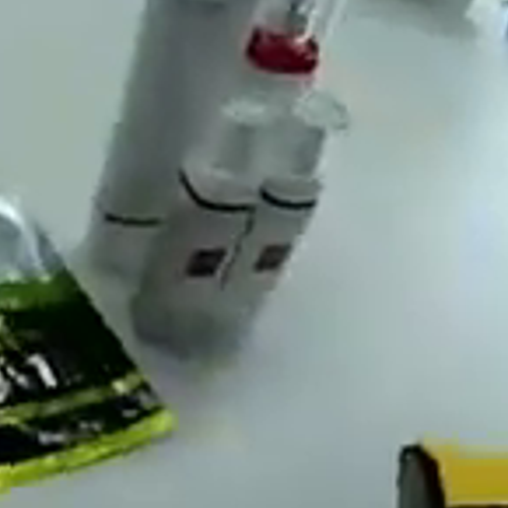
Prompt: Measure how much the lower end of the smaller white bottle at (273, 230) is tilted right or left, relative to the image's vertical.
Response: Left by 22°

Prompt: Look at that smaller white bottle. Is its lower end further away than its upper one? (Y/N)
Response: Y

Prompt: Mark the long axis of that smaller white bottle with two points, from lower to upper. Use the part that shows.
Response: (225, 339) and (315, 119)

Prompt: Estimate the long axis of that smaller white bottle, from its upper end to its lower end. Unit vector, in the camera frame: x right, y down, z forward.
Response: (-0.33, 0.79, 0.52)

